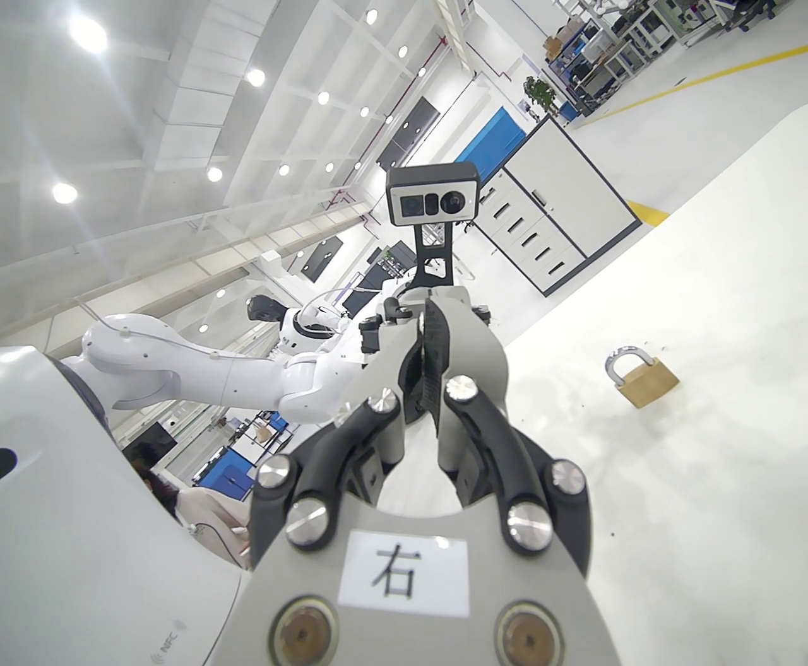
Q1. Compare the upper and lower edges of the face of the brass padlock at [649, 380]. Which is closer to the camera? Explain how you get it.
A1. Normal (right, down, forward): x=-0.27, y=0.36, z=-0.89
Result: The upper edge

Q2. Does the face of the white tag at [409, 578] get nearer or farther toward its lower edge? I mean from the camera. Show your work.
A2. Normal (right, down, forward): x=0.01, y=-0.79, z=-0.62
Result: Nearer

